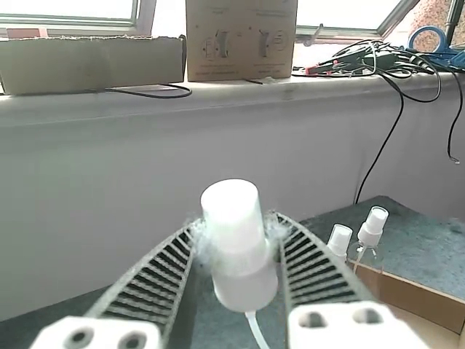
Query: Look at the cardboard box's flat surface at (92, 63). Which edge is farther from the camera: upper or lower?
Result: Lower.
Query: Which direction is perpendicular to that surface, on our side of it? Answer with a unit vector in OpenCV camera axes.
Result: [0.42, 0.42, -0.80]
